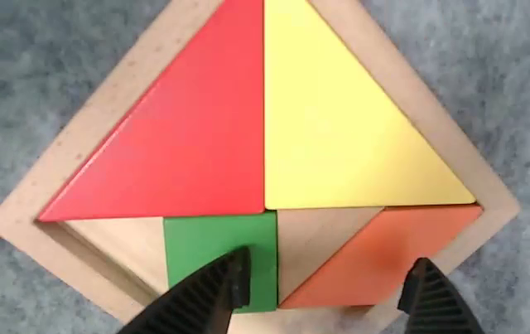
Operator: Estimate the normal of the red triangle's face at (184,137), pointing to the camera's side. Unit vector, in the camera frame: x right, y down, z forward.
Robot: (0.05, 0.21, -0.98)
